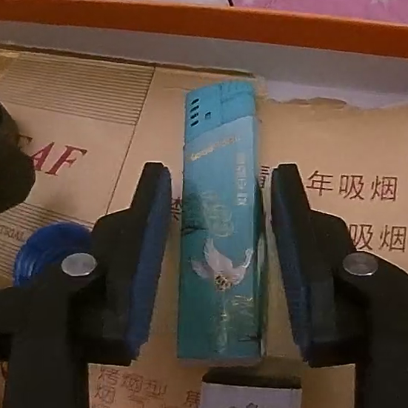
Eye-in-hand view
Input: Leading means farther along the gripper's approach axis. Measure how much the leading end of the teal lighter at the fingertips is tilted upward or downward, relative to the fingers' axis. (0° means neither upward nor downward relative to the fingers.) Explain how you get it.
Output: Ends: upper (222,80); lower (219,363)
Axis, lower to upper (right, down, forward): [0.03, -0.96, 0.27]
Fingers: [0.04, -0.55, 0.84]
Result: 41 degrees up.
